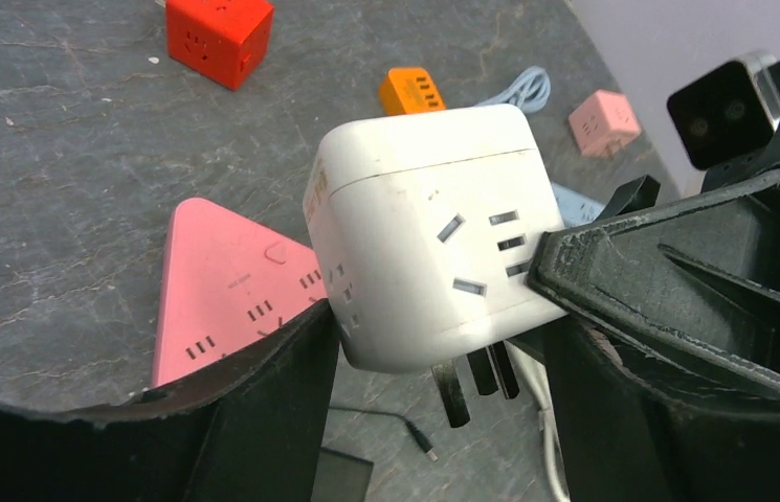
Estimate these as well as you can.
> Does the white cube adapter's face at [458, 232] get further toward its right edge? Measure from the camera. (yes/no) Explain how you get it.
Normal (right, down, forward): (0.19, -0.18, -0.96)
Result: yes
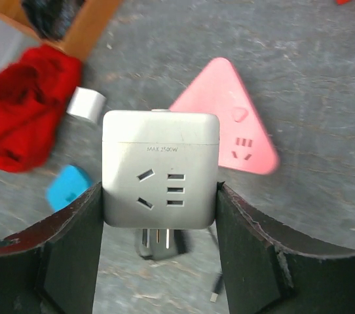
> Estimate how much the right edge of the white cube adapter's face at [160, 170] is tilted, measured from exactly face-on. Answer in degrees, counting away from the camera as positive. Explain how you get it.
Normal (right, down, forward): (0.07, 0.10, -0.99)
Result: 0
